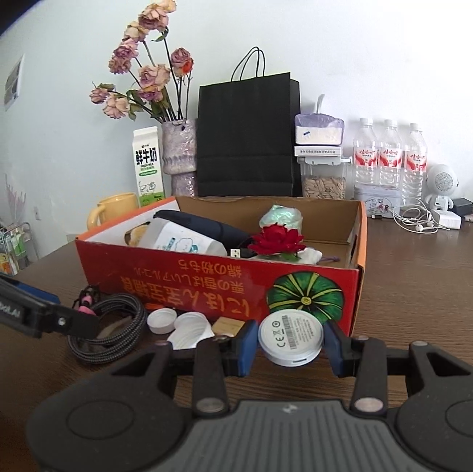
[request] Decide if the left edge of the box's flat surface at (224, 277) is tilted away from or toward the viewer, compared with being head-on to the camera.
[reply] away
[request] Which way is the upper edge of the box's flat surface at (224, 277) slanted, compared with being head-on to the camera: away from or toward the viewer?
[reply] toward
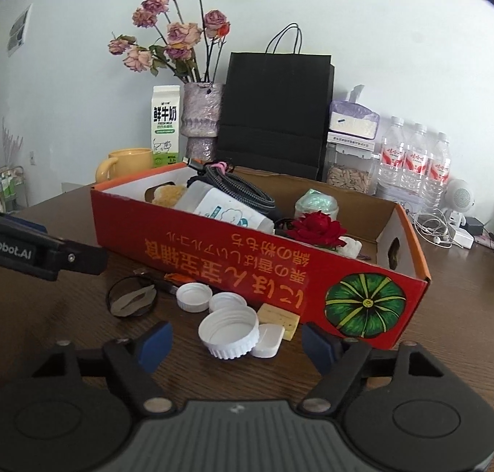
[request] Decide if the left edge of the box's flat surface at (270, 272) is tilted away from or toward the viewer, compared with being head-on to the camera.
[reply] away
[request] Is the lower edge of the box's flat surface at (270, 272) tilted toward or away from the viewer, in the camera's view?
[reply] away
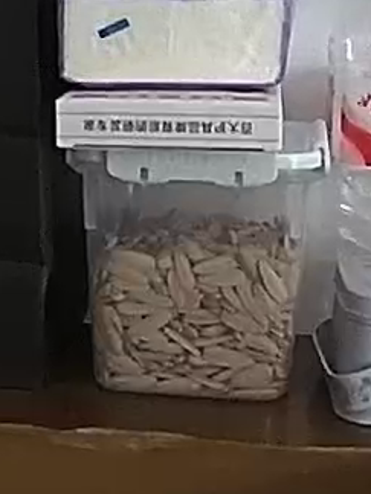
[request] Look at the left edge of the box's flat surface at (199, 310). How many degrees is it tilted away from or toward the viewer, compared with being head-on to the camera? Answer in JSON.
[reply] {"direction": "away", "degrees": 4}
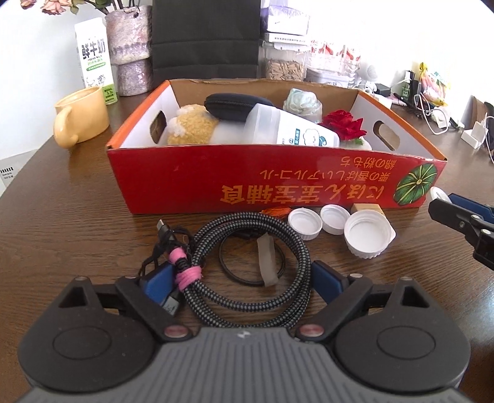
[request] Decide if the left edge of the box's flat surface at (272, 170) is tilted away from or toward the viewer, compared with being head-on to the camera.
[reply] toward
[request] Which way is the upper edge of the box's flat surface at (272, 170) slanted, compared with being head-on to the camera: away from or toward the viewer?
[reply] toward
